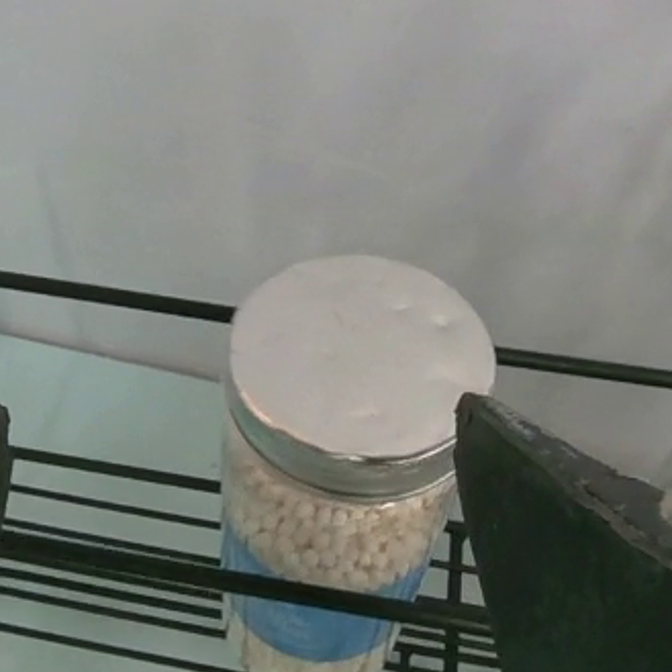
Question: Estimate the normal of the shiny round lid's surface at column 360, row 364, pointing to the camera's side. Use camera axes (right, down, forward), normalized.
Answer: (0.13, -0.61, -0.78)

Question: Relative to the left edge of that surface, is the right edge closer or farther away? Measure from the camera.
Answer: farther away

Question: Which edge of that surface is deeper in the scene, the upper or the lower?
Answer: the upper edge

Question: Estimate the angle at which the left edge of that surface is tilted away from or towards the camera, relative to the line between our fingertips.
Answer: towards the camera by 2°

